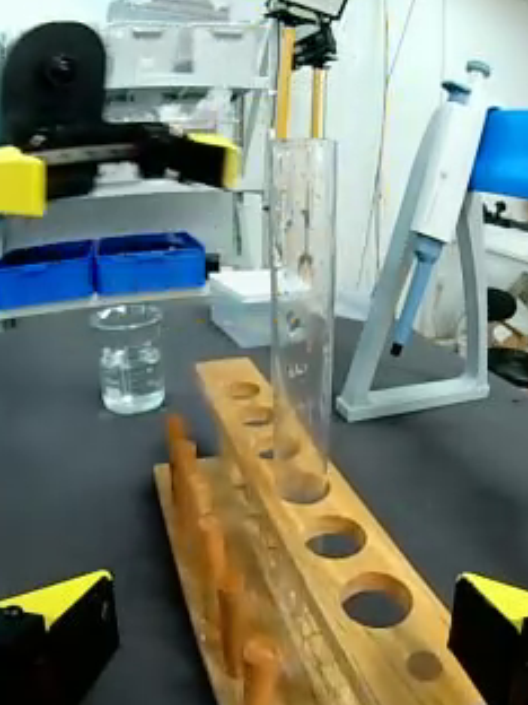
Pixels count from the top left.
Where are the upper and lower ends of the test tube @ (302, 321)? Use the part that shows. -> (302, 140) and (300, 502)
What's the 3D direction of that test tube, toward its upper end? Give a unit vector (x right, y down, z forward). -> [-0.03, -0.92, -0.38]
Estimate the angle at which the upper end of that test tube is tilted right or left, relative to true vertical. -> 2 deg left
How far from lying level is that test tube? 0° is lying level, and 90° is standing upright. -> 87 deg
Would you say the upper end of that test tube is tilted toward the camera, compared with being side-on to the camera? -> Yep
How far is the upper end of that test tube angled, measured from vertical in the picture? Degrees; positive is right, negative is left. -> 0
